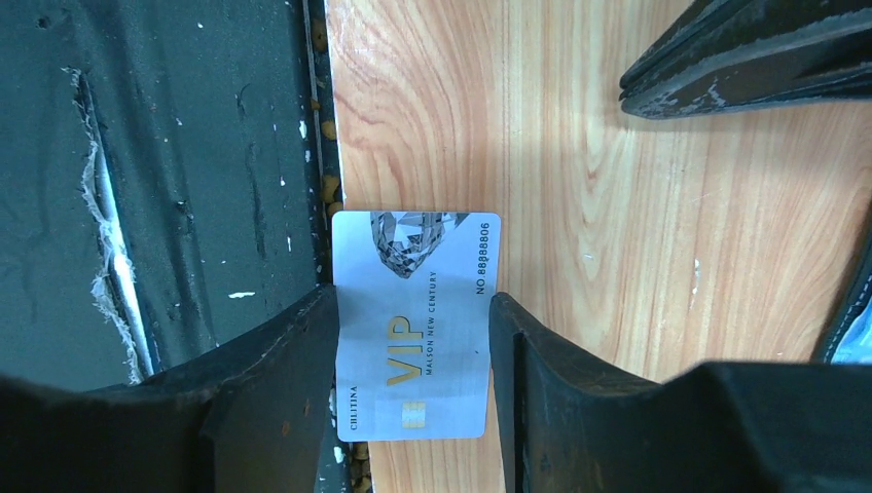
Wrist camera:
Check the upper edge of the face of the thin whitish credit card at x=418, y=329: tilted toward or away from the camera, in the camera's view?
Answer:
Toward the camera.
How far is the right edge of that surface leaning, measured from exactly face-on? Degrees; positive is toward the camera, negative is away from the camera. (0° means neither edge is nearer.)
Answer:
-5
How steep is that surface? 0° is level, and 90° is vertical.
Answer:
5 deg.
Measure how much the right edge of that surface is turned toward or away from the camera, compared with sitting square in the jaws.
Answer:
6 deg away from the camera.
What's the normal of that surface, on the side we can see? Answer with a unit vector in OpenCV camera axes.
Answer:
x=0.11, y=0.26, z=-0.96
